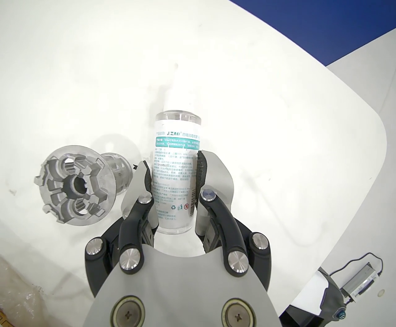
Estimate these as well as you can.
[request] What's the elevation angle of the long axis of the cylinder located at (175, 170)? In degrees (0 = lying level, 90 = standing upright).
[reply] 4 deg
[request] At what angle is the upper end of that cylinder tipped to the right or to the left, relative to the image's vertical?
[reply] 0 deg
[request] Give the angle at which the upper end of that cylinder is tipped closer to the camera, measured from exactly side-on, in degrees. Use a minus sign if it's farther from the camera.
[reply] 4
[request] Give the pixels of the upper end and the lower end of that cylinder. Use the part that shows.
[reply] (175, 110) and (174, 233)
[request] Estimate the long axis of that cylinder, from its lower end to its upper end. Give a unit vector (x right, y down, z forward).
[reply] (0.00, -1.00, -0.02)
